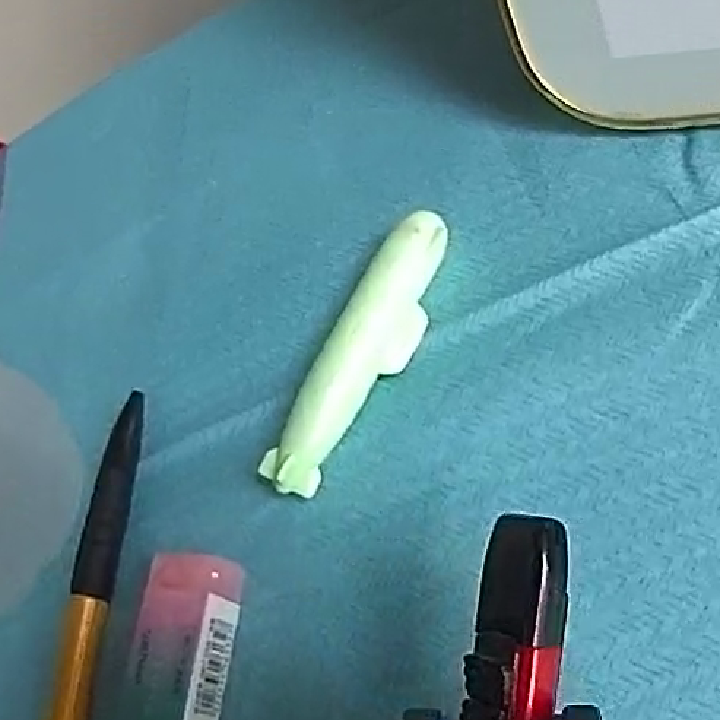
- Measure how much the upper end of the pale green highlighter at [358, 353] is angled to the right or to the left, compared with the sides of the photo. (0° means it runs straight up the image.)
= To the right by 30°.
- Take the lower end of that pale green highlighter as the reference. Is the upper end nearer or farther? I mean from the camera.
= Farther.
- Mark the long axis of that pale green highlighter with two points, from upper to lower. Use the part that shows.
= [440, 217] and [280, 491]
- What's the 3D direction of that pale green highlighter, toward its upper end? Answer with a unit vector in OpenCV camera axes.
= (0.49, -0.85, 0.20)
